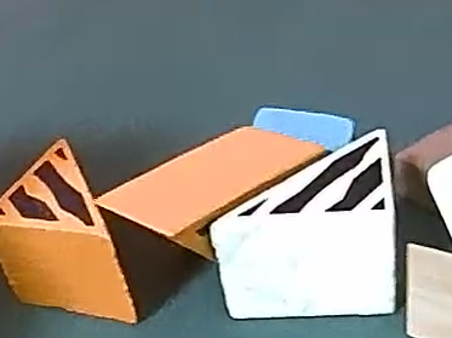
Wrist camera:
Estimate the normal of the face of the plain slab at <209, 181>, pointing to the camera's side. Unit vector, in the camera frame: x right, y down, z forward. [-0.10, -0.89, -0.44]
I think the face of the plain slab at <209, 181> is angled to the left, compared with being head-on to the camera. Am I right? Yes.
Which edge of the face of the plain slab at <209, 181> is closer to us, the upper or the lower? Lower.
